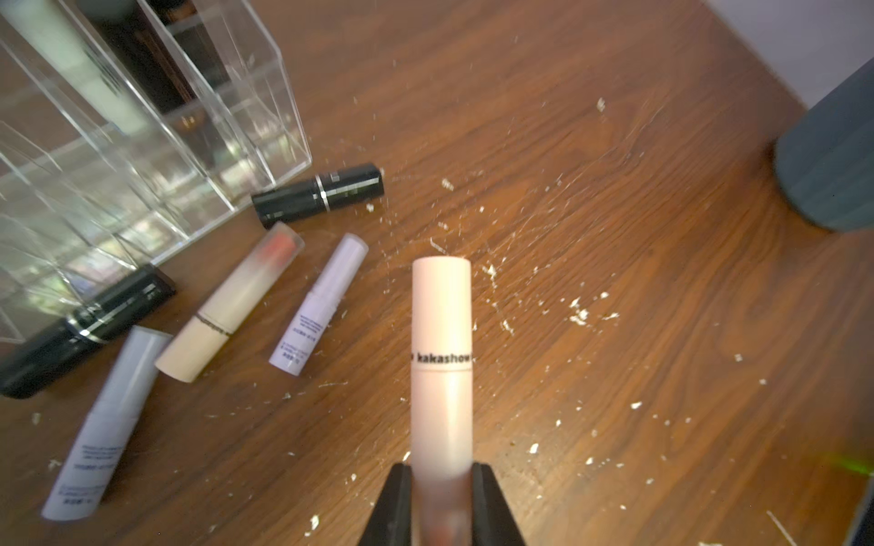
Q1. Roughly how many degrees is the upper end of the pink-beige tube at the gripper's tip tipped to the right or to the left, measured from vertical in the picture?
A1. 0 deg

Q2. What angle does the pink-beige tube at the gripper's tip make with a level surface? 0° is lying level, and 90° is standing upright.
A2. 12 deg

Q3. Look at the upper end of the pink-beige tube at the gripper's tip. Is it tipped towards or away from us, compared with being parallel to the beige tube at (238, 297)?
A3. Towards us

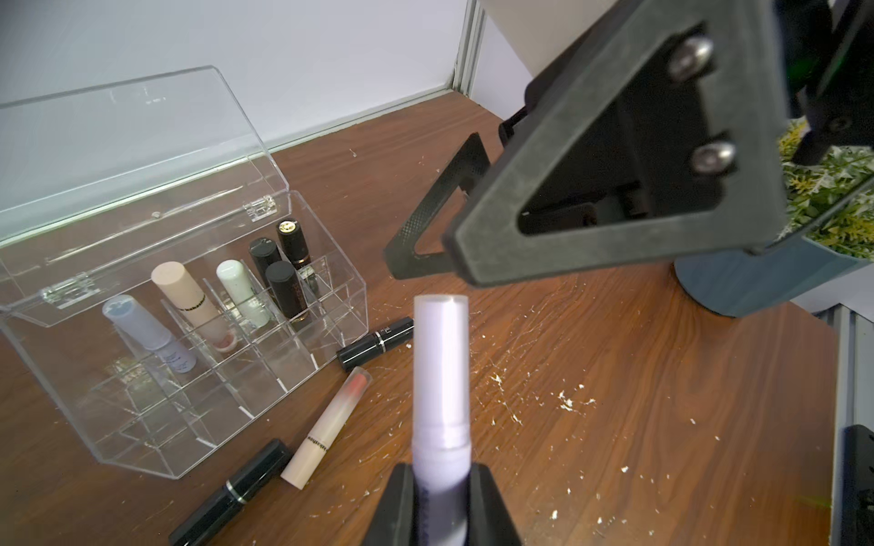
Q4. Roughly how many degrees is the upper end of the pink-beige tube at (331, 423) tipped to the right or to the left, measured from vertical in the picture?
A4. To the right by 33 deg

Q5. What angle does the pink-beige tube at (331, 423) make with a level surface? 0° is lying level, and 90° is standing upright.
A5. 0 deg

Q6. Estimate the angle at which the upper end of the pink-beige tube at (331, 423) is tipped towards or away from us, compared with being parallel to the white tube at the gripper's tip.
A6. Away from us by 19 deg

